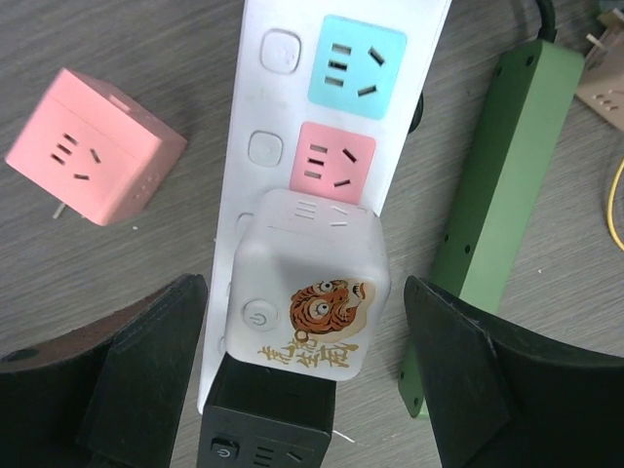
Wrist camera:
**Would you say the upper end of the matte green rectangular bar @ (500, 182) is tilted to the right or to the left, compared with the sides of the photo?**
to the right

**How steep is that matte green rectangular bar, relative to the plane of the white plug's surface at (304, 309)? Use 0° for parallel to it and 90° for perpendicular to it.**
14 degrees

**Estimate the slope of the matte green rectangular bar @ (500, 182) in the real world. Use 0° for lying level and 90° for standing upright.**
1 degree

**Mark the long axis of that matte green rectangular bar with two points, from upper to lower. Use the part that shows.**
(544, 40) and (462, 303)

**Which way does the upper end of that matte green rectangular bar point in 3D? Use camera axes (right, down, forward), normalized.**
[0.22, -0.96, -0.18]

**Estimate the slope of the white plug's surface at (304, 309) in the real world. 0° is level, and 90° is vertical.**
15 degrees

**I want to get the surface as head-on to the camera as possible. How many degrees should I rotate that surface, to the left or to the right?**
turn it to the right by 7 degrees

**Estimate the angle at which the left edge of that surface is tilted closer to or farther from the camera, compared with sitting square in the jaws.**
farther from the camera by 6 degrees

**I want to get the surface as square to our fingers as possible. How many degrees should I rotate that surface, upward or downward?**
turn it downward by 26 degrees

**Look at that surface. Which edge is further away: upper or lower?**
the lower edge

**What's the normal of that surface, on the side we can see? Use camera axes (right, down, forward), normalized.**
[-0.09, 0.41, -0.91]

